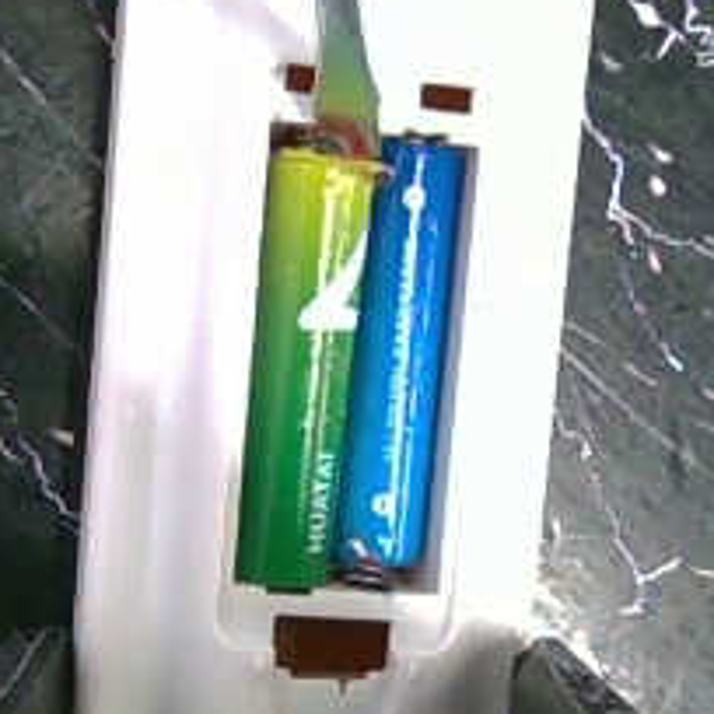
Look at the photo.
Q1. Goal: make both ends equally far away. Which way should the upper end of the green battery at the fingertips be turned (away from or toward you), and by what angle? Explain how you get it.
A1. Ends: upper (318, 149); lower (286, 590)
Axis, lower to upper (right, down, forward): x=0.07, y=-1.00, z=-0.01
Result: turn it away from me by 1 degree

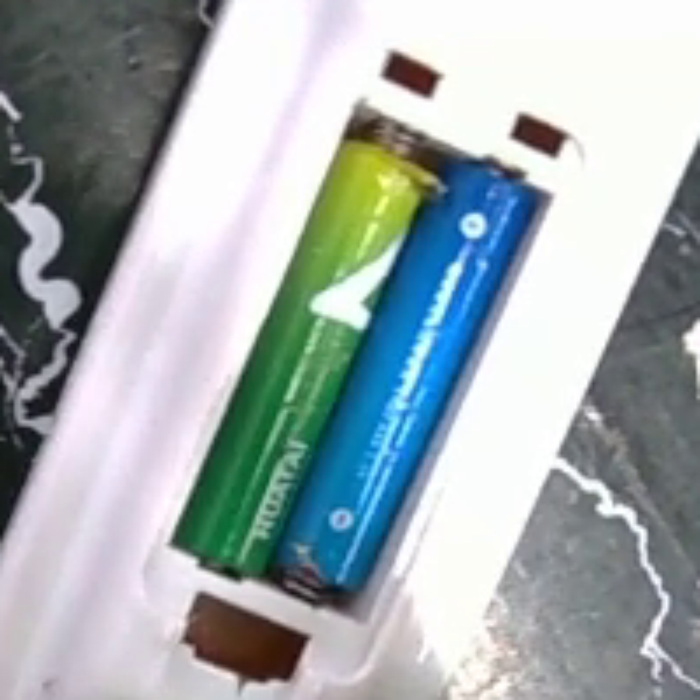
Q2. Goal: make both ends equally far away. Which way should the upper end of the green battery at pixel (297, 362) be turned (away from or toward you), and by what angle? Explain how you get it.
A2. Ends: upper (384, 145); lower (214, 568)
Axis, lower to upper (right, down, forward): x=0.37, y=-0.93, z=0.05
Result: turn it toward me by 2 degrees

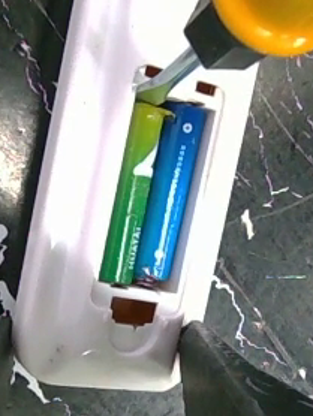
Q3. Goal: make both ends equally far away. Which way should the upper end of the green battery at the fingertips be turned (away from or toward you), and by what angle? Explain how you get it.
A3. Ends: upper (151, 104); lower (113, 284)
Axis, lower to upper (right, down, forward): x=0.21, y=-0.97, z=-0.08
Result: turn it away from me by 4 degrees

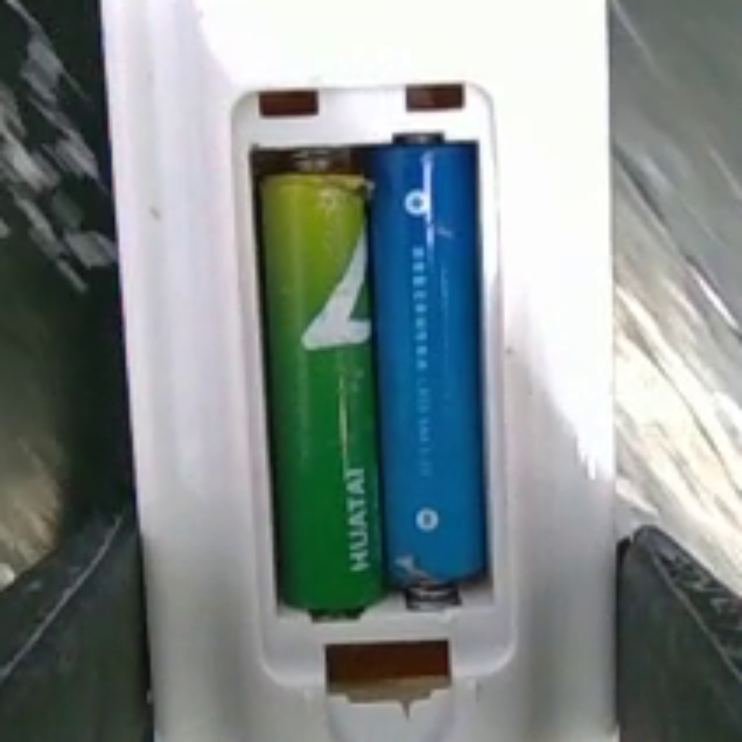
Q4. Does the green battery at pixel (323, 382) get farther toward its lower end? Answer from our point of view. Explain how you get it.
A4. Ends: lower (334, 612); upper (312, 151)
Axis, upper to lower (right, down, forward): x=0.04, y=0.99, z=0.15
Result: yes

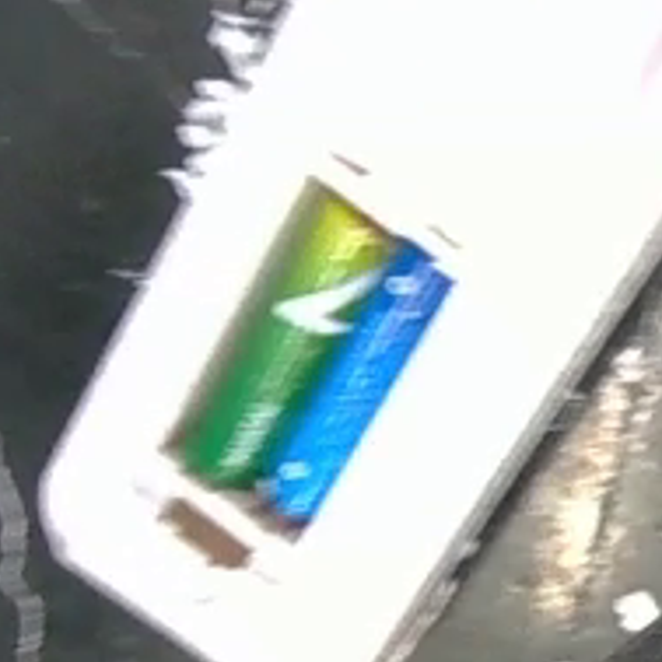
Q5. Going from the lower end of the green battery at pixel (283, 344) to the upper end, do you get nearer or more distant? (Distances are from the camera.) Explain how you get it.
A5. Ends: upper (361, 212); lower (204, 481)
Axis, lower to upper (right, down, forward): x=0.42, y=-0.76, z=-0.50
Result: nearer

